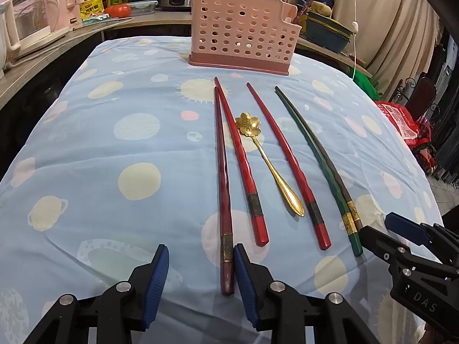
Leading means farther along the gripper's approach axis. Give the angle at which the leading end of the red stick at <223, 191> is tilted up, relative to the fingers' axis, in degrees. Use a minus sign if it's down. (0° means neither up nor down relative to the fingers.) 43
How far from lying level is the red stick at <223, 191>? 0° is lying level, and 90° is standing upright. 0°
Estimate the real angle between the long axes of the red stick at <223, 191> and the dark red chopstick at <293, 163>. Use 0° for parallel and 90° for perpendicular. 8°
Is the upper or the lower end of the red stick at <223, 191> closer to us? the lower end
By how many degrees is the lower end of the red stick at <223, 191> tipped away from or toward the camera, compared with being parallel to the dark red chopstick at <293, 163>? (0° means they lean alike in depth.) 2° toward the camera
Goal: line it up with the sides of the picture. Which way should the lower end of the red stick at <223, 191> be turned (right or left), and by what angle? turn it 3° left
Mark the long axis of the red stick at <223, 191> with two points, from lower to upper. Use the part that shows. <227, 295> and <215, 86>
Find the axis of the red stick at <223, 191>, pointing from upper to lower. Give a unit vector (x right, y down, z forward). x=0.07, y=0.78, z=-0.63
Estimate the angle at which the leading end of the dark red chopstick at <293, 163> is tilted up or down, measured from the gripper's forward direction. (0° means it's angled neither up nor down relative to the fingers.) 43° up
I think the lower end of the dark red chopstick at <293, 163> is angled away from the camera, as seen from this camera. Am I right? nope
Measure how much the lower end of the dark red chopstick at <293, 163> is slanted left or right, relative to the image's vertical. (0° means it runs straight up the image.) 26° right
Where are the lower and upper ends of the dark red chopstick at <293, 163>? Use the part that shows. <326, 249> and <246, 83>
